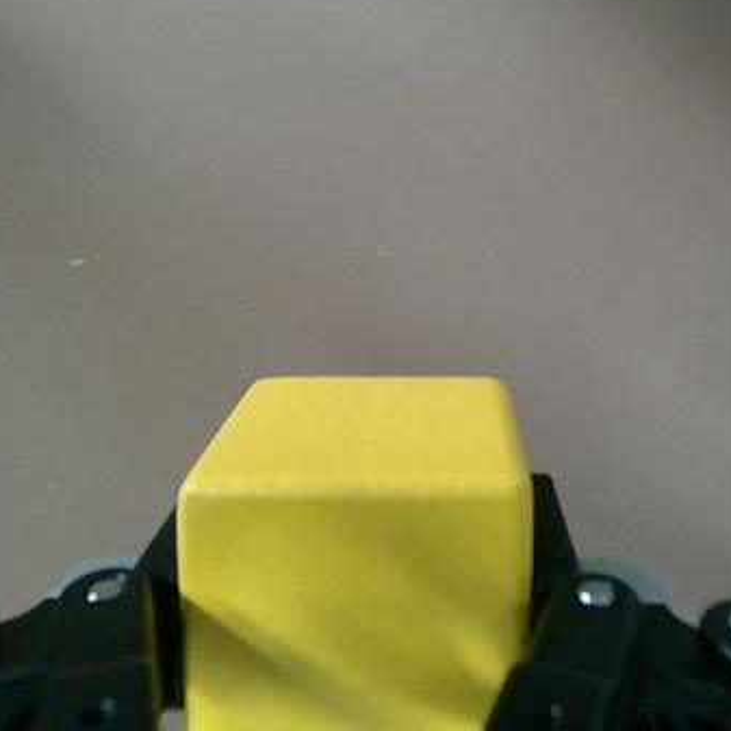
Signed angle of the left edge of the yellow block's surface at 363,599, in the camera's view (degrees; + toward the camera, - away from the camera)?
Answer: -5
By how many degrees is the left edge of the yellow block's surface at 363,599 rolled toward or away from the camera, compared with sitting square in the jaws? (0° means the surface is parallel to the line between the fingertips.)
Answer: 1° away from the camera.
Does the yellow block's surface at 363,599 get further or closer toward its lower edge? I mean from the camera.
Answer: Further.
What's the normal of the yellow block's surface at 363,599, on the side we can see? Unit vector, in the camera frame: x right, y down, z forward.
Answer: [-0.08, 0.25, -0.97]
